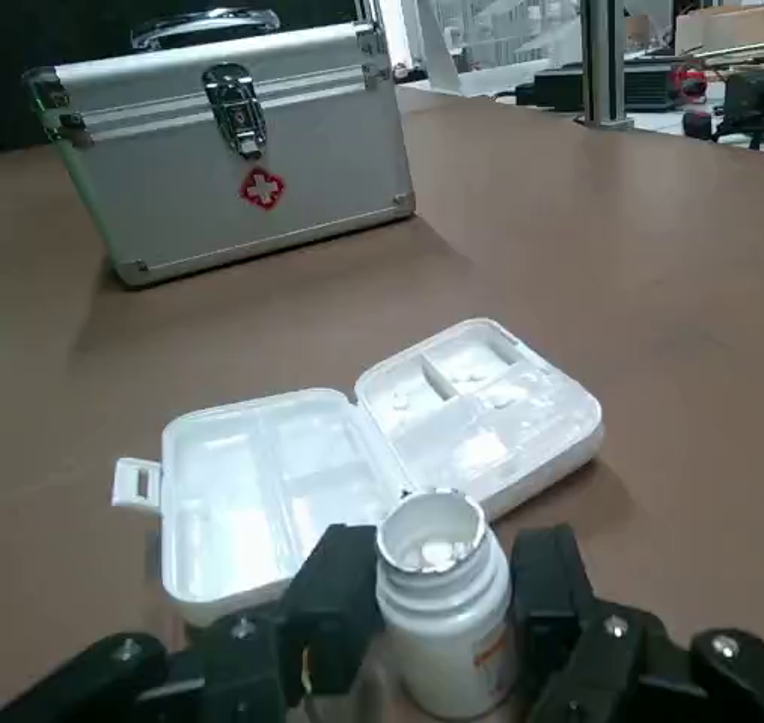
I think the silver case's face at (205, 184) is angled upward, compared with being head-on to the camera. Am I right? no
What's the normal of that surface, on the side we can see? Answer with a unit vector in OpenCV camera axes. [0.26, 0.44, -0.86]
